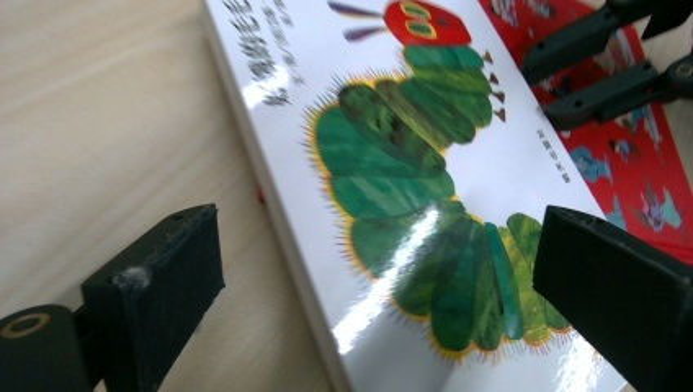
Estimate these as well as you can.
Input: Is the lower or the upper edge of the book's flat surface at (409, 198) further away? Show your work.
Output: Normal (right, down, forward): [0.32, -0.34, -0.88]
Result: Upper
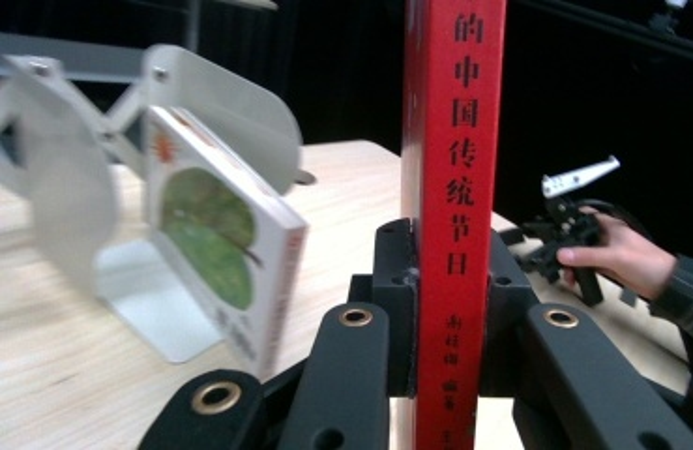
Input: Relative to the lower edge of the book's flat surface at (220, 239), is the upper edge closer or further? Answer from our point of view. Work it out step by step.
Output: Normal (right, down, forward): [-0.72, 0.21, -0.66]
Result: Closer
